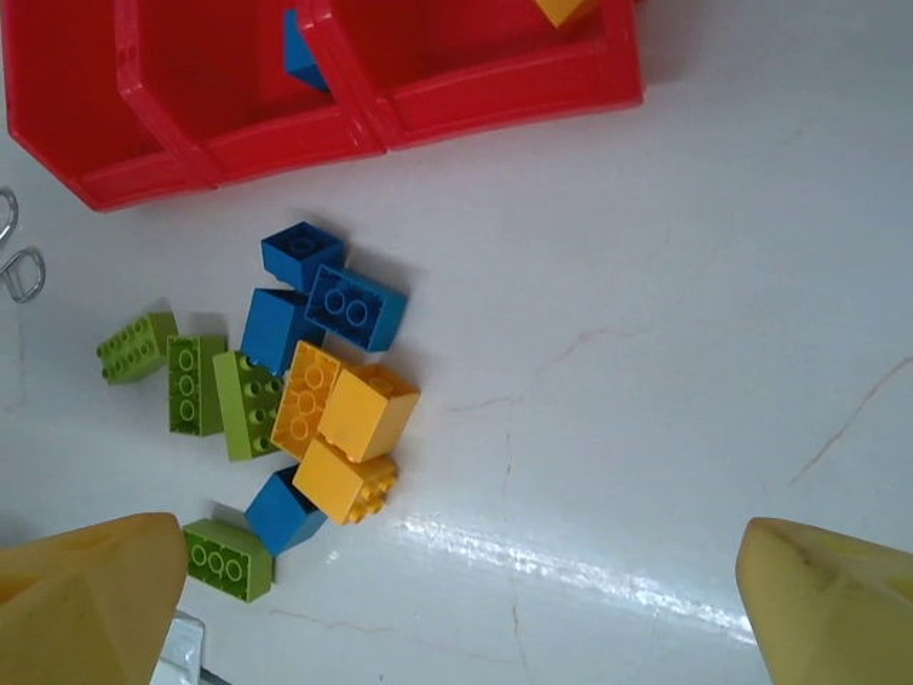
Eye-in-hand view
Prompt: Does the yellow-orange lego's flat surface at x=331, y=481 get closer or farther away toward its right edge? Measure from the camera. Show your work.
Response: Normal (right, down, forward): [-0.45, 0.05, -0.89]
Result: closer

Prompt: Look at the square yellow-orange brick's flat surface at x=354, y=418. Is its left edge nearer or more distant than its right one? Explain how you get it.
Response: Normal (right, down, forward): [-0.43, 0.04, -0.90]
Result: more distant

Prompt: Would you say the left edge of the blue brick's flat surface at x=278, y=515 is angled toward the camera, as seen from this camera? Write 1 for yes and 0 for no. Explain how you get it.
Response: Normal (right, down, forward): [-0.44, 0.06, -0.89]
Result: 0

